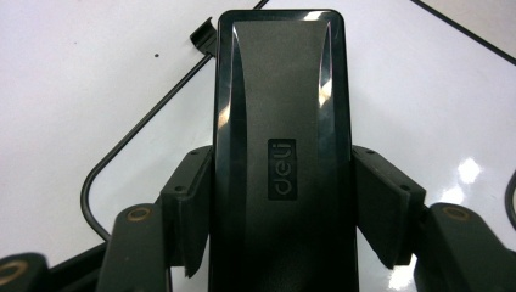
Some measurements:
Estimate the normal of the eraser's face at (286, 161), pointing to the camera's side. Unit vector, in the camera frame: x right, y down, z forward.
x=-0.01, y=-0.17, z=-0.99
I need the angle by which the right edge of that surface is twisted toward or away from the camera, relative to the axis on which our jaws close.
1° toward.
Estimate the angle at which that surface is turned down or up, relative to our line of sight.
7° up.
